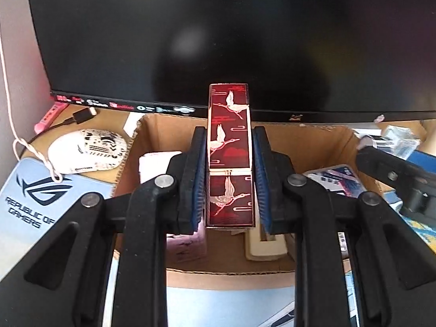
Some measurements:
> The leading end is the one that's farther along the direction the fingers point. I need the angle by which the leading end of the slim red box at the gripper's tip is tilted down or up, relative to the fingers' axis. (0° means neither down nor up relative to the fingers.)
38° up
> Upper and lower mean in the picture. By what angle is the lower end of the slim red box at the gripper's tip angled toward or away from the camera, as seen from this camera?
18° toward
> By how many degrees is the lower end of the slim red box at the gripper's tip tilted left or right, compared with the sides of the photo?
1° left
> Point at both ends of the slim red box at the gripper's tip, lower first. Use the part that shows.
229,228 and 231,83
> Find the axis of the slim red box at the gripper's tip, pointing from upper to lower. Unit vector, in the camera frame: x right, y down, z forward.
x=-0.04, y=0.97, z=-0.26
